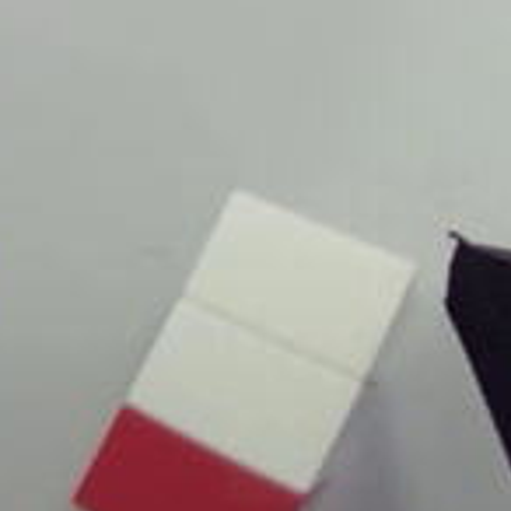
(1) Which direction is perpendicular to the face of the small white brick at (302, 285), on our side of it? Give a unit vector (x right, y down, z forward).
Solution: [-0.19, -0.19, -0.96]
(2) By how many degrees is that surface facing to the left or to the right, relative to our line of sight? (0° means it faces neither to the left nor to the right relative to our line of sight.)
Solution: 8 degrees left.
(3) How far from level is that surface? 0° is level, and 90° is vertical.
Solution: 0 degrees.
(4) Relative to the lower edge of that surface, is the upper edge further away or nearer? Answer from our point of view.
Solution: Further away.
